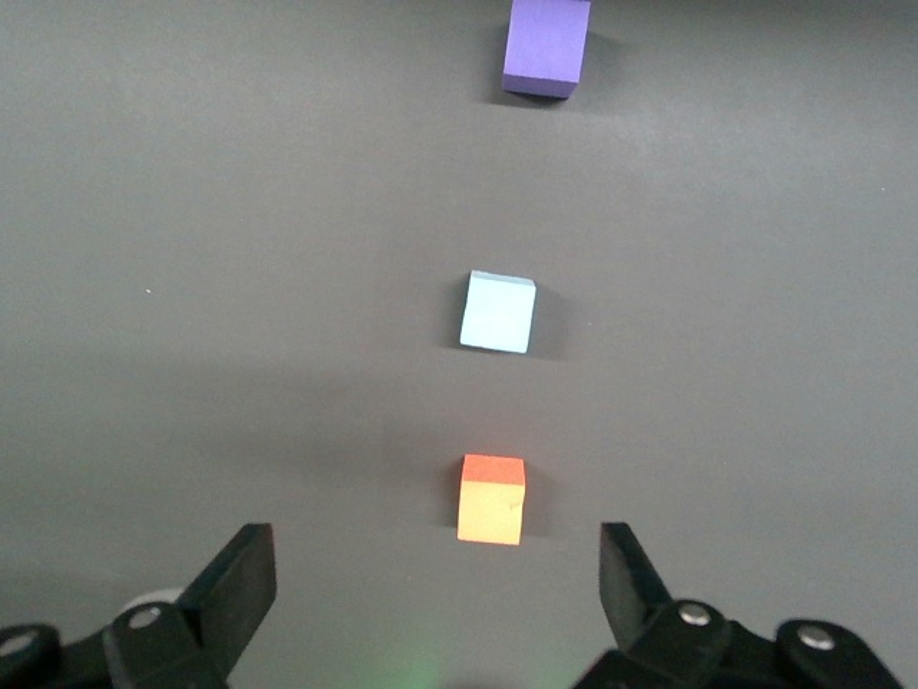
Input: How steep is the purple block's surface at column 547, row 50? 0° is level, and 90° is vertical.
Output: 4 degrees
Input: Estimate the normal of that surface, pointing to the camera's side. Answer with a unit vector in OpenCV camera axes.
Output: [-0.13, 0.23, -0.96]
